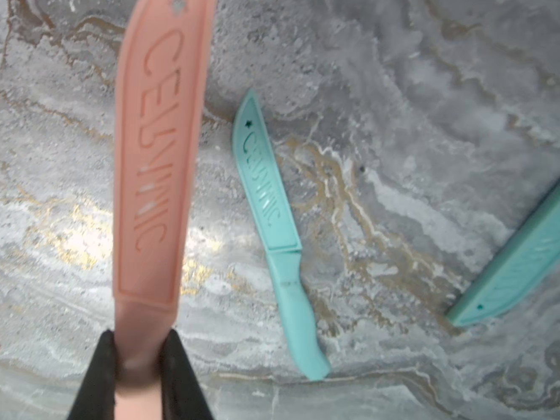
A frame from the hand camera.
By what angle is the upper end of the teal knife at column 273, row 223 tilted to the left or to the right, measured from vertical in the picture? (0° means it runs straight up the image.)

Left by 15°.

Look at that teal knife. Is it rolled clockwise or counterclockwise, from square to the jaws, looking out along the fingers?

CCW.

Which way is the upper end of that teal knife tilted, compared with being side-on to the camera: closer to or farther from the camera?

Closer.

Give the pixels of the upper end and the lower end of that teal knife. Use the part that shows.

column 238, row 94 and column 314, row 380

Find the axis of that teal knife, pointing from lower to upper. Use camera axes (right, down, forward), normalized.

[-0.21, -0.90, -0.39]

